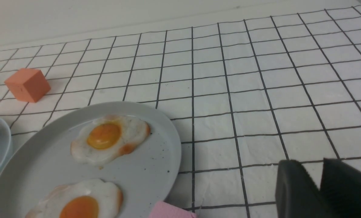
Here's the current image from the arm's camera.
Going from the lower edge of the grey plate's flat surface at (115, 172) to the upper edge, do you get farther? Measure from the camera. Yes
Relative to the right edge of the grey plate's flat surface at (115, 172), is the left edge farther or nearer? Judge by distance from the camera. Farther
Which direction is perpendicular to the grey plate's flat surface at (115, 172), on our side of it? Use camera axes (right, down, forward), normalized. [-0.17, -0.71, -0.69]
